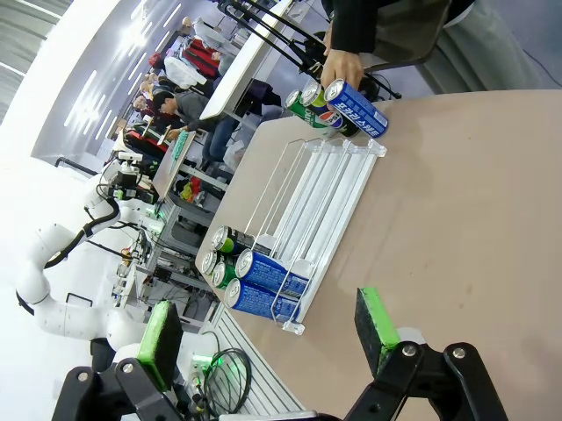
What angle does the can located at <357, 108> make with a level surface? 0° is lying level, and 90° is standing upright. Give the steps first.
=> Ends: right <385, 131>; left <328, 86>
Axis, left to right (right, down, forward): x=0.79, y=0.39, z=0.47
Up: x=-0.77, y=-0.40, z=-0.49
Result: 88°
